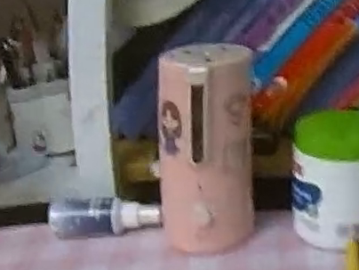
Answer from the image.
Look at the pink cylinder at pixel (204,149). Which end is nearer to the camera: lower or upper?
upper

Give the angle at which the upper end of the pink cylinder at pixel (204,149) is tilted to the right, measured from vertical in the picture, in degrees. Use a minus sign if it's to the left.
-1

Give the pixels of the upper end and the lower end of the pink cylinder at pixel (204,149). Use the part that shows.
(206,44) and (209,254)

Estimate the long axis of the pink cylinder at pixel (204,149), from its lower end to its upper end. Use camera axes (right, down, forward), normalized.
(-0.06, -0.95, -0.32)

